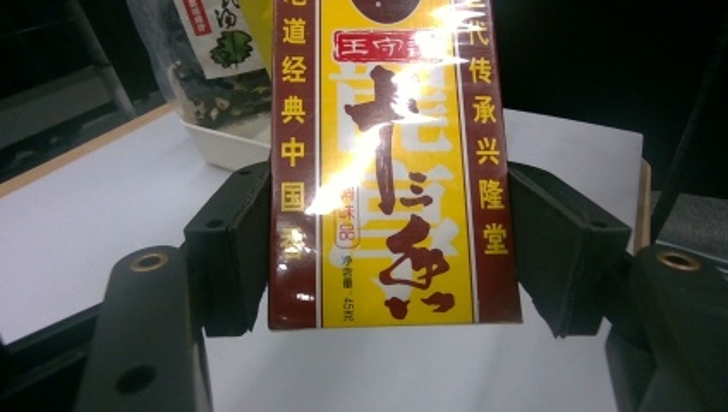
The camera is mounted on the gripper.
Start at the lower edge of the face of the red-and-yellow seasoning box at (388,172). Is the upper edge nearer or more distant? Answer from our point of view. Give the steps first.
Normal (right, down, forward): x=0.05, y=-0.20, z=-0.98
Result: more distant
